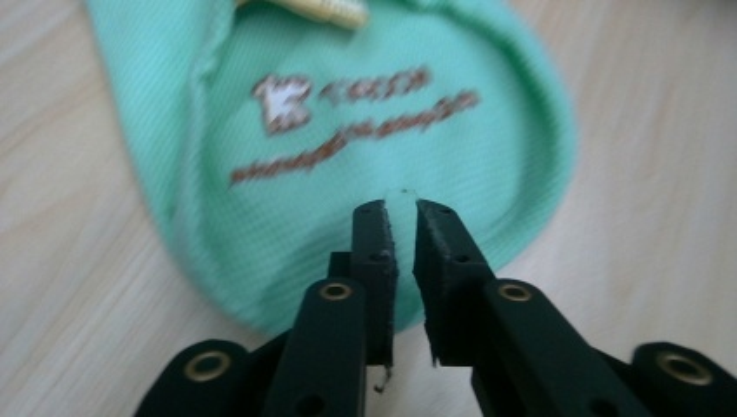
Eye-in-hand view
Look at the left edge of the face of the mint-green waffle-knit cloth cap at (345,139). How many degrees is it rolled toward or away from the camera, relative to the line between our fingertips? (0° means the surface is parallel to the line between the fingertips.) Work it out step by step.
Normal (right, down, forward): [0.18, -0.35, -0.92]
Line between the fingertips: [1.00, 0.00, 0.00]
Result: Toward by 10°.
